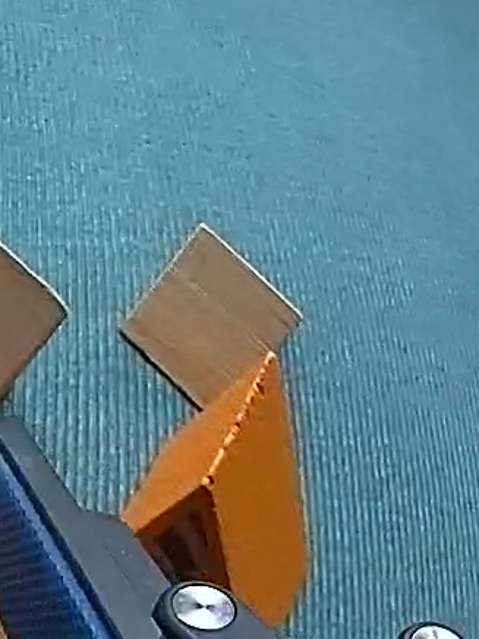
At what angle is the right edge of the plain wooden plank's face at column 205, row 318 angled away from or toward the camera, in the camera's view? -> Away by 3 deg
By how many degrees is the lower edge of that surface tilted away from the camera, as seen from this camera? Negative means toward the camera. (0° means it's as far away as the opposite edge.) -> 2
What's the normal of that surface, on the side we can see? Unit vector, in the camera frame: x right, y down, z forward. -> (0.09, 0.04, -0.99)
